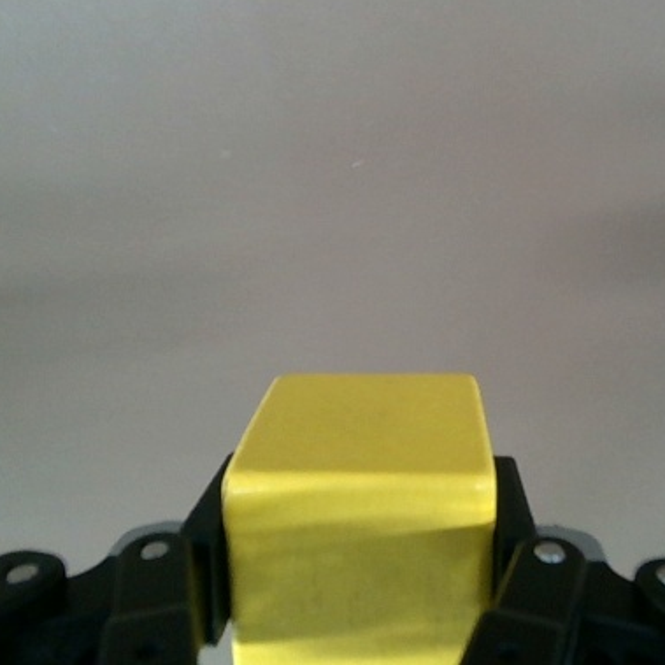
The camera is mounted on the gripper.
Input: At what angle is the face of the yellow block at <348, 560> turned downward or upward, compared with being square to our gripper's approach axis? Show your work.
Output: Normal (right, down, forward): (-0.08, 0.33, -0.94)
Fingers: (0.12, -0.24, 0.96)
Result: 5 deg downward
